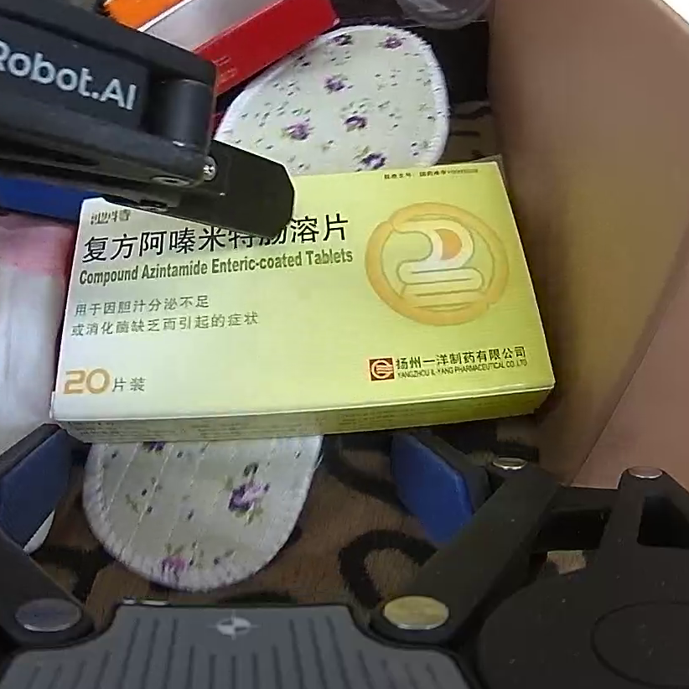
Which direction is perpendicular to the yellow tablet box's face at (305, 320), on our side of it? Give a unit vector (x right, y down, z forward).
x=0.00, y=-0.40, z=-0.91
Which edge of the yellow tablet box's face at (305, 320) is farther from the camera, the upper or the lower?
upper
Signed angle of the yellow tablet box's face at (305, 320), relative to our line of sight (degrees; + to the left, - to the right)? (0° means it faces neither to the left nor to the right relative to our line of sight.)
3
